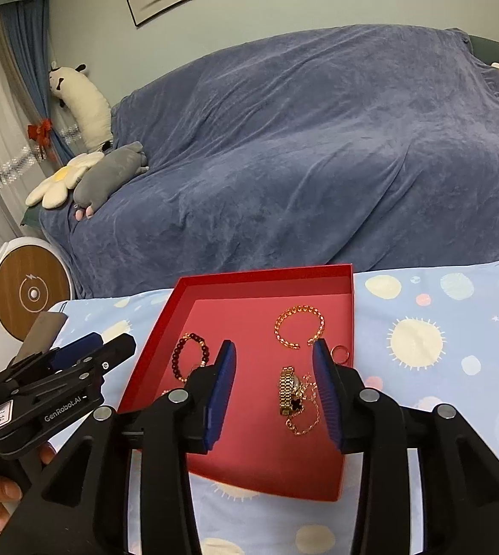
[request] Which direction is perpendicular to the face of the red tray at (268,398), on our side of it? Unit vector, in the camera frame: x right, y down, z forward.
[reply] [-0.34, -0.68, -0.65]
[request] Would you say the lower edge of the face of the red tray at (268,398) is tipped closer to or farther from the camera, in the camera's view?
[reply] closer
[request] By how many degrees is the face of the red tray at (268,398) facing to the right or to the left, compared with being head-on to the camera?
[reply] 18 degrees left
